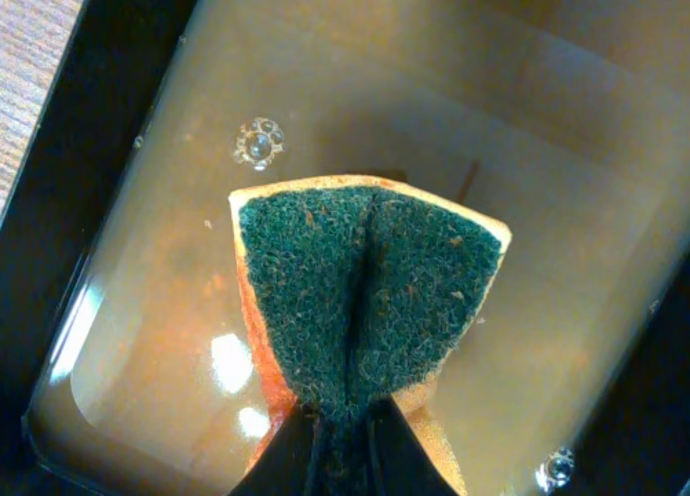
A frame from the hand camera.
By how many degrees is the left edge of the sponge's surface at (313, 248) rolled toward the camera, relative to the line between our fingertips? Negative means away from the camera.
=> 4
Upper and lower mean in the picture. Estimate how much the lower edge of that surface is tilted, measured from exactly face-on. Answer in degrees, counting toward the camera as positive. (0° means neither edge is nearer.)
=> 5
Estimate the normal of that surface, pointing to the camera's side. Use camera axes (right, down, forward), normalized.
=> (0.08, -0.08, -0.99)
